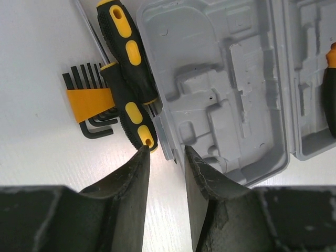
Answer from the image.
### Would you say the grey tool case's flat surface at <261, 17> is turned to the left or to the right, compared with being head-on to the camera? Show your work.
Normal (right, down, forward): (0.18, 0.24, -0.95)
Result: To the right.

